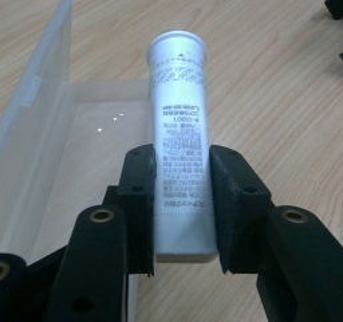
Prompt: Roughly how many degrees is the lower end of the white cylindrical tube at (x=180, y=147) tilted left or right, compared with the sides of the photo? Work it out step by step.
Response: Ends: lower (x=188, y=261); upper (x=173, y=31)
Result: right by 4 degrees

